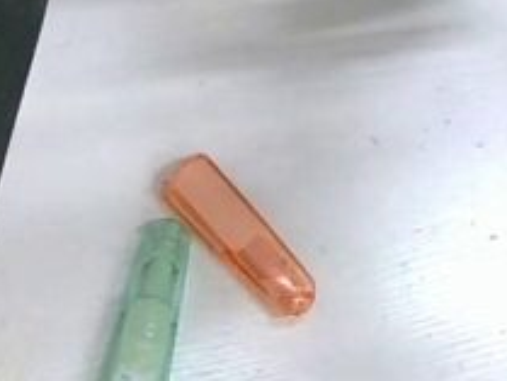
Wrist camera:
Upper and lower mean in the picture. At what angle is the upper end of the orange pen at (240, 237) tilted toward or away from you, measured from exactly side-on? away from me by 7°
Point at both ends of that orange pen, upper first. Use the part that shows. (176, 168) and (307, 309)
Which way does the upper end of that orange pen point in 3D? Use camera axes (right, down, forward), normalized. [-0.70, -0.70, 0.14]
